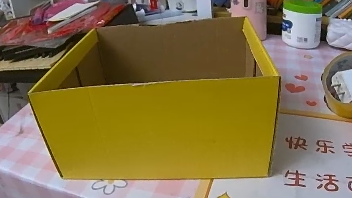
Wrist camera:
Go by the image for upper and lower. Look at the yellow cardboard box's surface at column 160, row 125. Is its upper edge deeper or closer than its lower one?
closer
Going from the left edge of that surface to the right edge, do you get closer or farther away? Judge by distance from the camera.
closer
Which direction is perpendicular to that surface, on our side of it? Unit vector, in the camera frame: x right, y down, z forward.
(-0.07, 0.50, -0.86)
